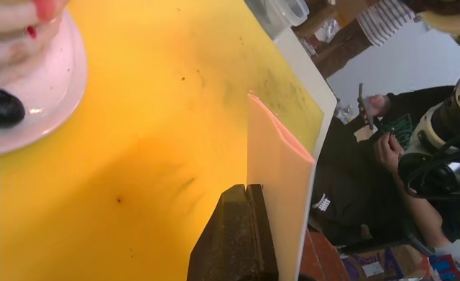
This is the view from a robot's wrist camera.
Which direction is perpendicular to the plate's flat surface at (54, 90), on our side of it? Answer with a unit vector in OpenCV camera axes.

(0.88, -0.28, -0.38)

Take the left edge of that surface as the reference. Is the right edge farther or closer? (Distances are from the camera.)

farther

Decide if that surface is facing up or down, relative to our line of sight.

up

